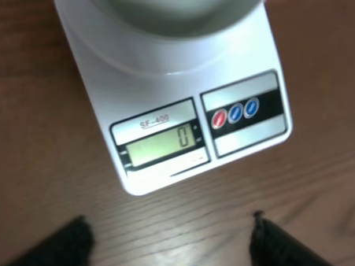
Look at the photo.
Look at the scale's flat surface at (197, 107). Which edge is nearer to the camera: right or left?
the left edge
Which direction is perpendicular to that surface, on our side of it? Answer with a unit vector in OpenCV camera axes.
[0.22, 0.14, -0.97]
